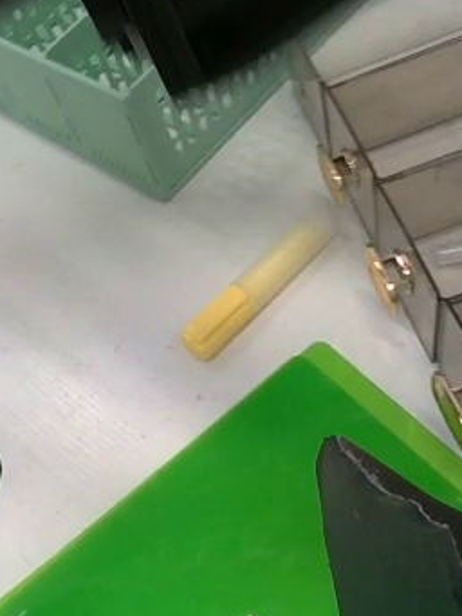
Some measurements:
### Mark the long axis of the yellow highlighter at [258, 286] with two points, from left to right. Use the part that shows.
[189, 350] and [330, 218]

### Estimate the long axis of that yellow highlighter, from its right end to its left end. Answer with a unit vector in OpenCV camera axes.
[-0.68, 0.64, -0.36]

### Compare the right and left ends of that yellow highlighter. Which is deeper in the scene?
the right end

